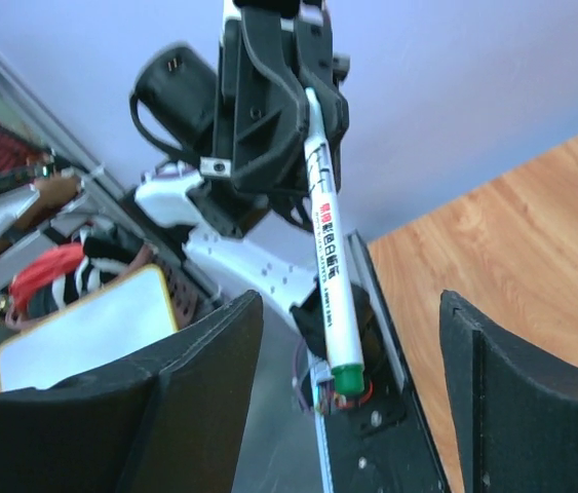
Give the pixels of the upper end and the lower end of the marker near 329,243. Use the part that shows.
308,88 and 349,396
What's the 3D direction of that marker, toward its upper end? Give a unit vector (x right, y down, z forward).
(-0.07, -0.87, 0.49)
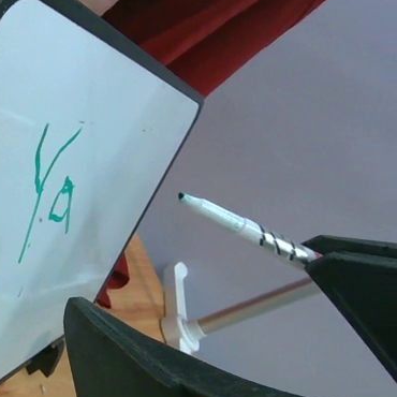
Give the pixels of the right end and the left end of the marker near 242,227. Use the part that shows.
314,263 and 178,195
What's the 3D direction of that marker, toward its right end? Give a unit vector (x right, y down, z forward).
(0.84, 0.48, 0.23)
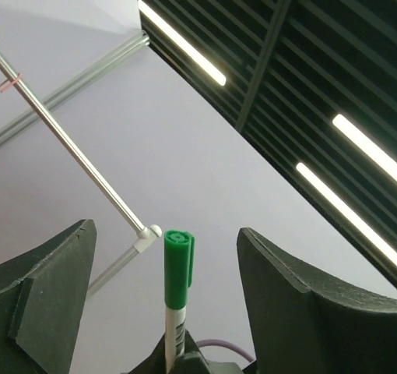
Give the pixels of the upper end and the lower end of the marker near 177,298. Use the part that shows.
181,231 and 173,373
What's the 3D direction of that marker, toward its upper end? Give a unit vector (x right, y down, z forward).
(0.07, -0.87, -0.49)
